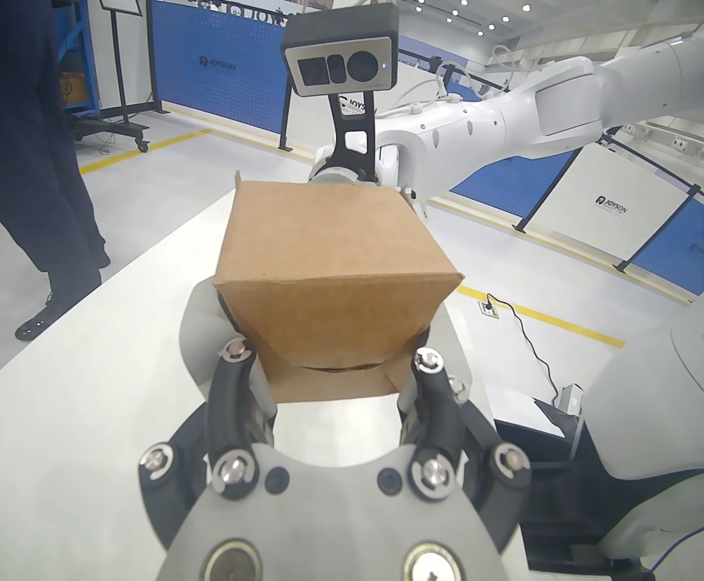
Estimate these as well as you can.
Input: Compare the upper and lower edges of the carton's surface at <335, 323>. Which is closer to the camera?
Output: upper
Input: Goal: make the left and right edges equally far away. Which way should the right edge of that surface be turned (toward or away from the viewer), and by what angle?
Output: turn it toward the viewer by 9 degrees
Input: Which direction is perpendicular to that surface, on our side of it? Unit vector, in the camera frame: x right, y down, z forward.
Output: x=0.15, y=0.67, z=-0.73
